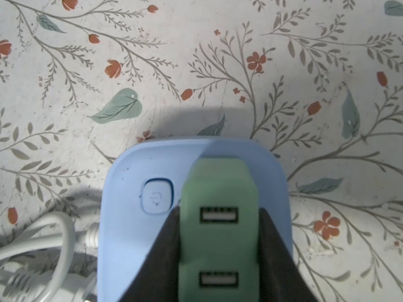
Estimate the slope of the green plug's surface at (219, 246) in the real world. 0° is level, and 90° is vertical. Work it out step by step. Normal (right, down, forward): x=-0.08, y=0.14, z=-0.99
Up: x=-0.08, y=0.11, z=-0.99
Result: 1°
